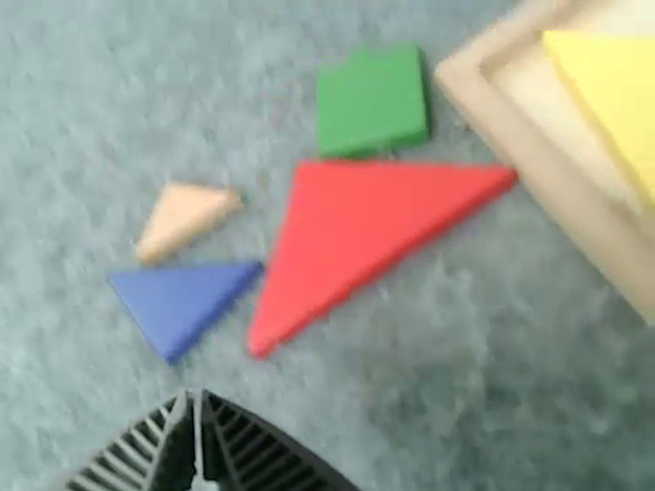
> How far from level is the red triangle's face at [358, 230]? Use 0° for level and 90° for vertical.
1 degree
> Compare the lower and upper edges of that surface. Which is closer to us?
lower
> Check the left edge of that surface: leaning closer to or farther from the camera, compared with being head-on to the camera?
farther
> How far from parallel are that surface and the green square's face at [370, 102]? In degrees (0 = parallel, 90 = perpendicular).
2 degrees
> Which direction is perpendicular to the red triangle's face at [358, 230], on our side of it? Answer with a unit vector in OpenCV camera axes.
(-0.36, -0.37, -0.85)
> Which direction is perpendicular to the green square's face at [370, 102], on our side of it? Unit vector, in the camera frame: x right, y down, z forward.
(-0.38, -0.39, -0.84)
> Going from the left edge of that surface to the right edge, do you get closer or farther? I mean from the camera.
closer
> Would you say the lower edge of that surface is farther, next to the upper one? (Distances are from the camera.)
no
